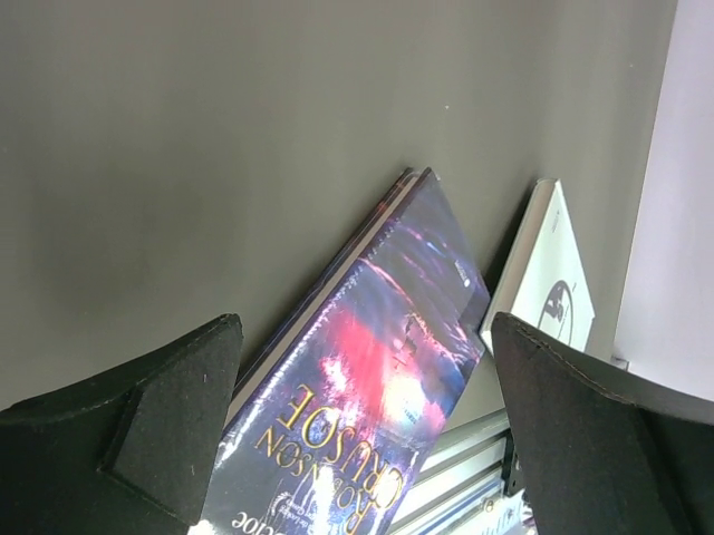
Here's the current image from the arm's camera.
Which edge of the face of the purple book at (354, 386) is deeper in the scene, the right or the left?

right

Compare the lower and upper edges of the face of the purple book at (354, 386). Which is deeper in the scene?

lower

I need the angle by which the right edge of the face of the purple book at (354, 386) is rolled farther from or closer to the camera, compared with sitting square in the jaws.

farther by 45 deg

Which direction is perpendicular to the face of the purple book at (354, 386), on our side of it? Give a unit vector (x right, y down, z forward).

[0.68, 0.12, -0.72]

